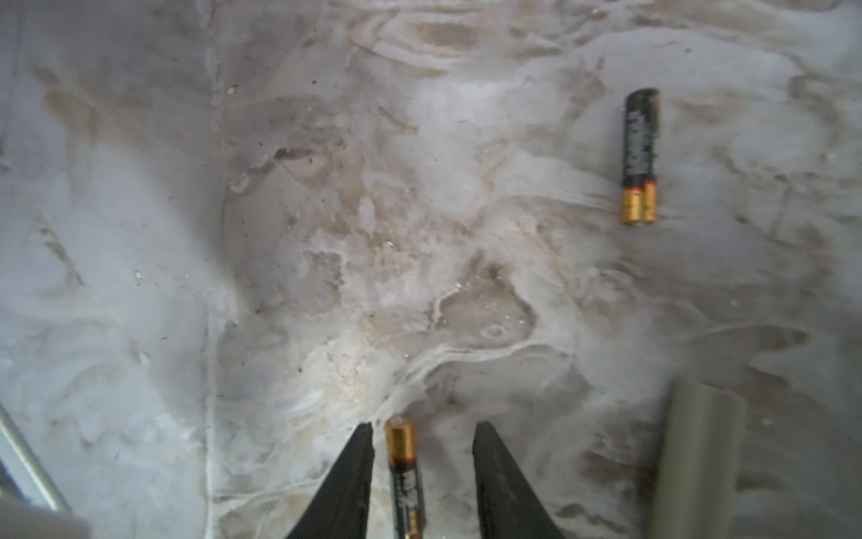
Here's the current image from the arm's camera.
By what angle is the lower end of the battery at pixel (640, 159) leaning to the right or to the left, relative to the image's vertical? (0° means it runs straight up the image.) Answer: to the left by 1 degree
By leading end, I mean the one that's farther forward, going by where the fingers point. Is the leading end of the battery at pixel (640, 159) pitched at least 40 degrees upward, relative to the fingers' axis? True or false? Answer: true
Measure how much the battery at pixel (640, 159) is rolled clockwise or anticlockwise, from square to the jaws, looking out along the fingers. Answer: clockwise by 4 degrees
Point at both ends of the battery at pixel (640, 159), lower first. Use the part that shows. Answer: (639, 224) and (641, 89)
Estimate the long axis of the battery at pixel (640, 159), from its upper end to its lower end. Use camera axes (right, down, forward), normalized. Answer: (-0.05, 1.00, -0.04)
